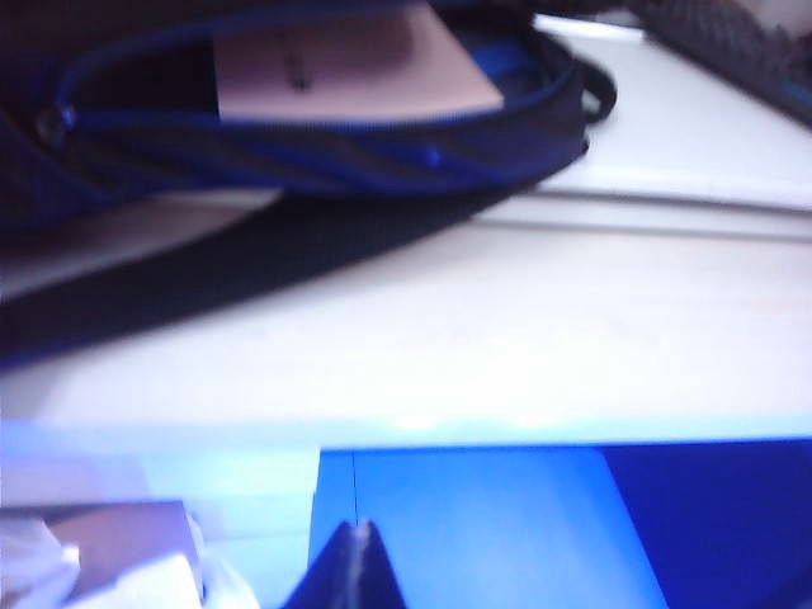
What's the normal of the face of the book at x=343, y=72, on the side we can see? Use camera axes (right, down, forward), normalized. x=0.16, y=-0.71, z=-0.68
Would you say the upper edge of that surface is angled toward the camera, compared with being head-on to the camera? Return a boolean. False
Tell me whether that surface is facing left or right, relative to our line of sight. Right.
